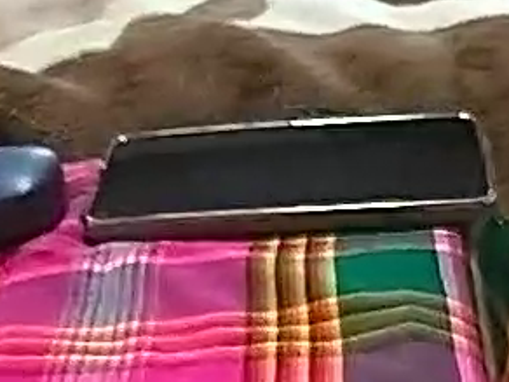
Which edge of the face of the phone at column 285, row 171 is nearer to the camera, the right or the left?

The right edge

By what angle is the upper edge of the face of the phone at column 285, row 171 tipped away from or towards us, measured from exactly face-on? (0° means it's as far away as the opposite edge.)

60° away from us

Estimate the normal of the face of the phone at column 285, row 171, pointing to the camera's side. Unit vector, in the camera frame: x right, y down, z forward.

(-0.12, -0.85, -0.51)

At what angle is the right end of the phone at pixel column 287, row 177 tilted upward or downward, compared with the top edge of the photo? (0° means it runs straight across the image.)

3° upward

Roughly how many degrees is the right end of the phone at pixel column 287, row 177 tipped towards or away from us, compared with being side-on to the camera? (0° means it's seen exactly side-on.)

6° towards us

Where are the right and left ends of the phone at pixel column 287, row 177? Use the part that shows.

column 493, row 170 and column 81, row 189

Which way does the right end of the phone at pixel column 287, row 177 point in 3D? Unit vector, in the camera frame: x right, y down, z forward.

(0.99, -0.05, -0.14)

